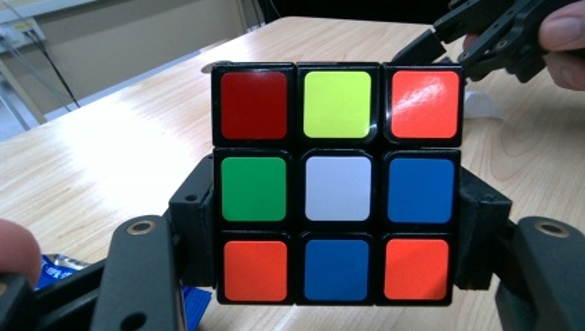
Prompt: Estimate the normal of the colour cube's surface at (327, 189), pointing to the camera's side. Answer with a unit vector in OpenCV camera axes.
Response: (-0.03, 0.06, -1.00)

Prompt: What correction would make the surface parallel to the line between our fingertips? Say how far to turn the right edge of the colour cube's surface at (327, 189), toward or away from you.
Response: turn it 2 degrees away from me

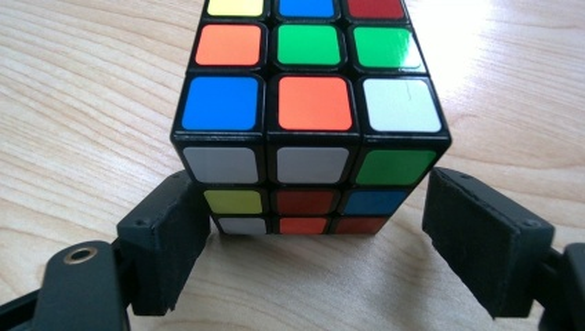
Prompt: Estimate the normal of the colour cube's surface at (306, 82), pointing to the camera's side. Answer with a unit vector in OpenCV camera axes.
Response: (0.02, -0.48, -0.88)

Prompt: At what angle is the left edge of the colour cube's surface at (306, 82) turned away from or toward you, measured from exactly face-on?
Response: 5 degrees toward

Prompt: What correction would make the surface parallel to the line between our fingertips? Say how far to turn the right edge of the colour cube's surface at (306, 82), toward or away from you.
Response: 0 degrees

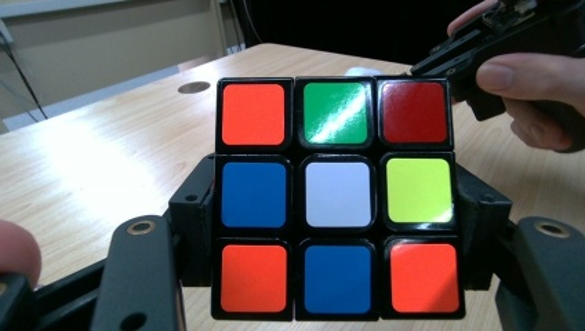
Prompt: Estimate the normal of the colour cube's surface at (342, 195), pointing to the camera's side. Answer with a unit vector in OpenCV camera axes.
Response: (-0.03, -0.08, -1.00)

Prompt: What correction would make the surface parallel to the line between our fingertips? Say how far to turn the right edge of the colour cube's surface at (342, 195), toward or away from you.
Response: turn it 2 degrees away from me

